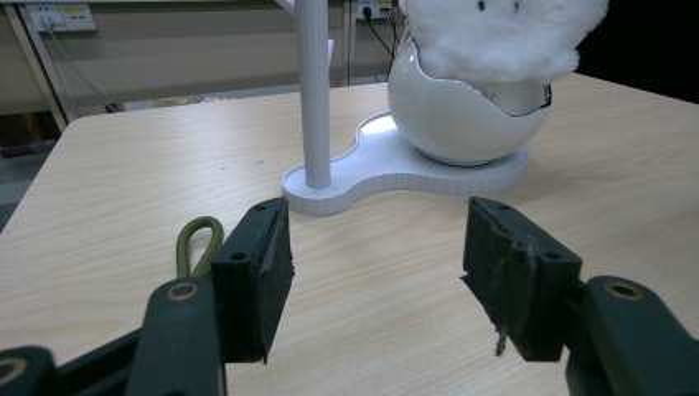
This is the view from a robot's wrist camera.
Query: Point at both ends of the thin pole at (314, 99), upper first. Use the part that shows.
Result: (310, 0) and (318, 187)
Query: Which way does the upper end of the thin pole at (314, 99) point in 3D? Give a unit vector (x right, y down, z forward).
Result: (0.01, -0.84, -0.55)
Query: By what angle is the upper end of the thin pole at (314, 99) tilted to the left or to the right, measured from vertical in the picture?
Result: 2 degrees left
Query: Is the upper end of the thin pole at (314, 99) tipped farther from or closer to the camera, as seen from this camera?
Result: Closer
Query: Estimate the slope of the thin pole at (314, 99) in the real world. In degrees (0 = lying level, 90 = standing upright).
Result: 89 degrees
